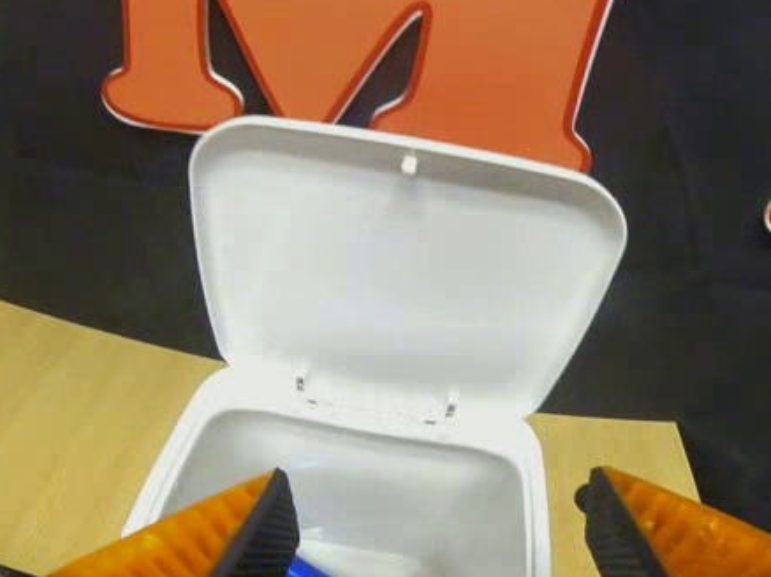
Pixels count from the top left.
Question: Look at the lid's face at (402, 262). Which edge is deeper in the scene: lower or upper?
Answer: The lower edge.

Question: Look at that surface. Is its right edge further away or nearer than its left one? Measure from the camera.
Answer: Nearer.

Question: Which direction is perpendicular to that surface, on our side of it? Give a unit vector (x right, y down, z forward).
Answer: (-0.19, 0.69, -0.70)

